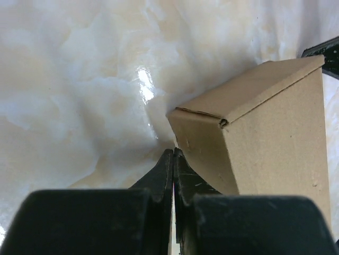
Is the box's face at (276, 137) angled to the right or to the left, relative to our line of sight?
Right
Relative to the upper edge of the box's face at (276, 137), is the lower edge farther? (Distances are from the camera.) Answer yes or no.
Yes
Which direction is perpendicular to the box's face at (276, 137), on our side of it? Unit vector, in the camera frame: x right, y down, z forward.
x=0.47, y=0.18, z=-0.86
